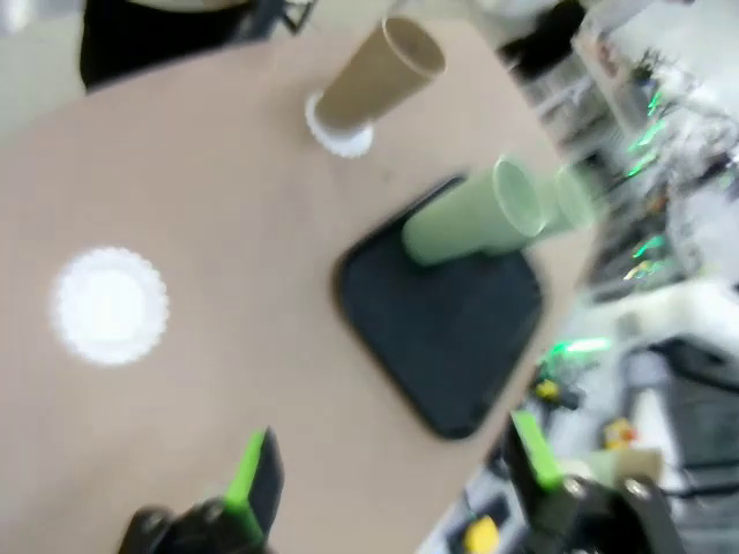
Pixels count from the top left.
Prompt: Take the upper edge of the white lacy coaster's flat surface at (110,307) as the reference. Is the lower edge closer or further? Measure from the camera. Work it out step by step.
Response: Normal (right, down, forward): x=0.56, y=-0.27, z=-0.79
Result: Closer

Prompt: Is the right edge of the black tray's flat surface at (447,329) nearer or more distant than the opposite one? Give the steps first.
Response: Normal (right, down, forward): x=0.56, y=-0.28, z=-0.78
Result: More distant

